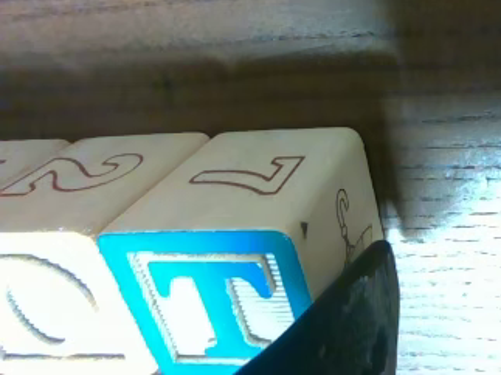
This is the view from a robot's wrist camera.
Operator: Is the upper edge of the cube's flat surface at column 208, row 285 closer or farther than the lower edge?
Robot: Closer
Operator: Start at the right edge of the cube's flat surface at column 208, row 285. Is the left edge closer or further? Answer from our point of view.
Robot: Further
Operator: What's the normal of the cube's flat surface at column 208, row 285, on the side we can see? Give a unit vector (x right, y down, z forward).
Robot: (-0.41, 0.52, -0.75)
